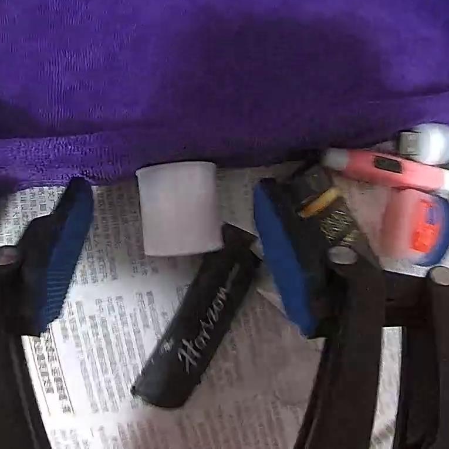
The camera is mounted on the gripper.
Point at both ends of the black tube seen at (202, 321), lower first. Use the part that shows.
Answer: (154, 407) and (245, 230)
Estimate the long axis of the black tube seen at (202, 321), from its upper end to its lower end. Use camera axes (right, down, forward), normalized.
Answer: x=-0.39, y=0.89, z=-0.23
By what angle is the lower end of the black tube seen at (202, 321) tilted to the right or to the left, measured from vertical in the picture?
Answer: to the left by 27 degrees
